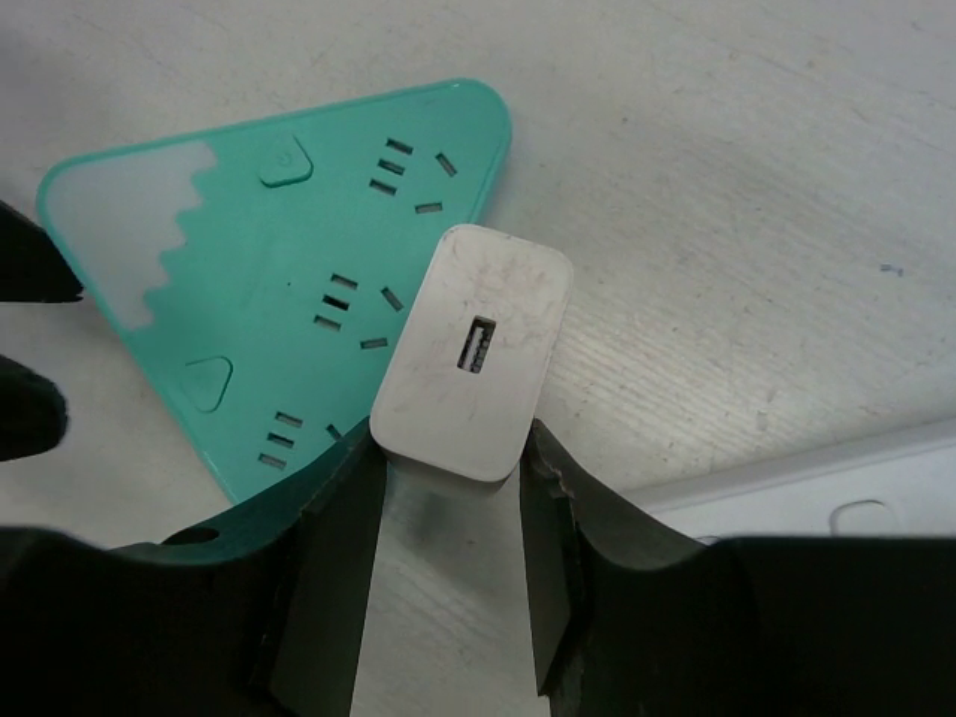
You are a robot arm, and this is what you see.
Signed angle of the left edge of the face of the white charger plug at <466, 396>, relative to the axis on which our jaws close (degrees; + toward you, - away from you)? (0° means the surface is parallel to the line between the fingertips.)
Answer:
2
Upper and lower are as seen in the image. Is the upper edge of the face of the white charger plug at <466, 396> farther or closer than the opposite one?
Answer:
farther
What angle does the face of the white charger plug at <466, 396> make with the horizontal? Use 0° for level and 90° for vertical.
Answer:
15°
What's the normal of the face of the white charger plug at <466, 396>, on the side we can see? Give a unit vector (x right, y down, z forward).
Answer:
(0.03, -0.31, -0.95)
